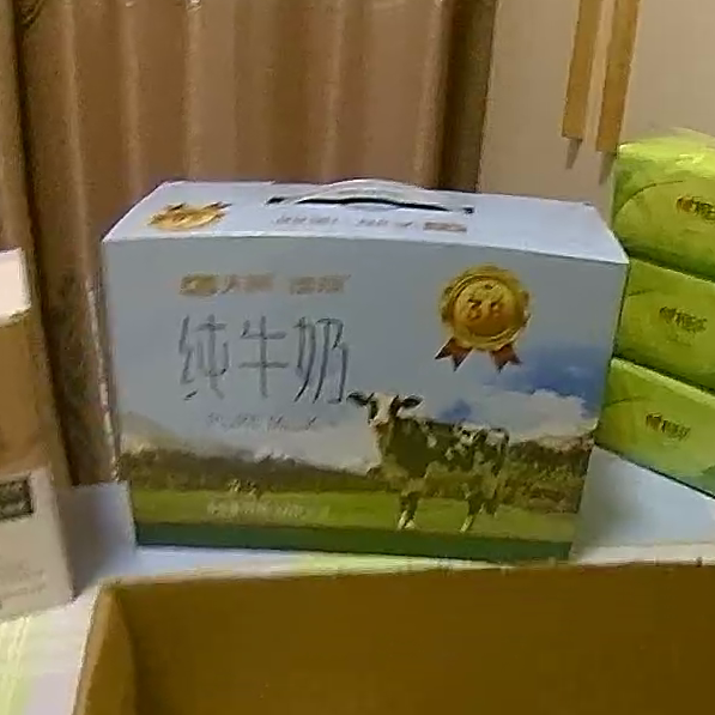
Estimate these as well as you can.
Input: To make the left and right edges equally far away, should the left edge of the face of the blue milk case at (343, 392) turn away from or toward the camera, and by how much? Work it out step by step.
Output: Normal (right, down, forward): (-0.05, 0.37, -0.93)
Result: turn it toward the camera by 4°
